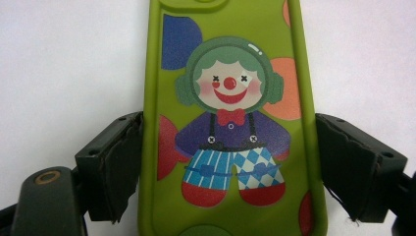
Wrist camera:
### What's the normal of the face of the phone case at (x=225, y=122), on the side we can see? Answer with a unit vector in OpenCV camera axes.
(0.00, -0.23, -0.97)

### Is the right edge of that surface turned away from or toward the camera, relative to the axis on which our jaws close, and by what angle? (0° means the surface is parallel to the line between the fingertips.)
0 deg.

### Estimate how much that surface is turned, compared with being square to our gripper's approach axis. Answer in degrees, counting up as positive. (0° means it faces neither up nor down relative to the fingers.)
30

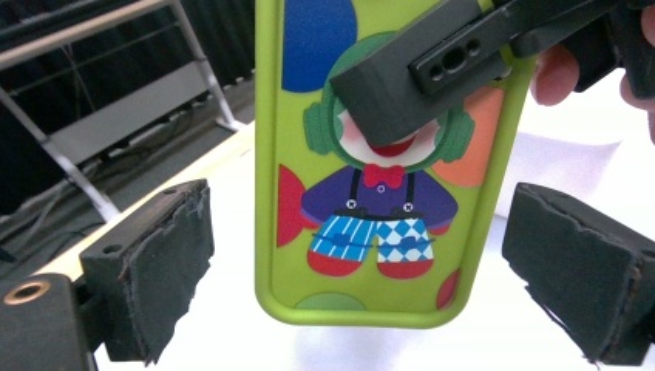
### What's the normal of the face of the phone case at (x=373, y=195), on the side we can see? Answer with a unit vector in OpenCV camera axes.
(0.00, 0.36, -0.93)

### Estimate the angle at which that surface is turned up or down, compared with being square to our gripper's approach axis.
4 deg down.

